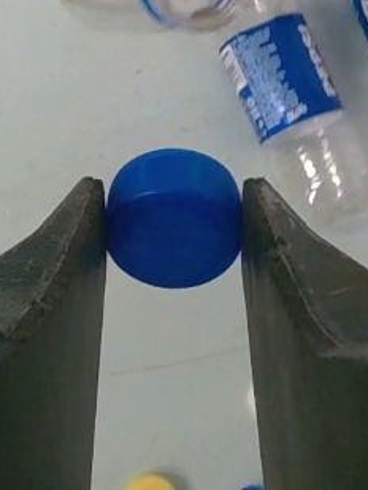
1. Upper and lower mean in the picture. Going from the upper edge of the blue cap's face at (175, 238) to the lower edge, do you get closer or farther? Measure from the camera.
farther
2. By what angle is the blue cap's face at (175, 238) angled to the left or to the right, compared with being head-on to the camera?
to the right by 1°
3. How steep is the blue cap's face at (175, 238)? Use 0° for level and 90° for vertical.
49°
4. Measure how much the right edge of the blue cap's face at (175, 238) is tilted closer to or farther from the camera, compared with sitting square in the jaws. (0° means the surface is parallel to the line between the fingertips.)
farther from the camera by 2°
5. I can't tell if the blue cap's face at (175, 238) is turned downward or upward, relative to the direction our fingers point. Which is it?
upward
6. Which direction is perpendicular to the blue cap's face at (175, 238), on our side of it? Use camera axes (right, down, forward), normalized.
x=0.03, y=0.61, z=-0.79
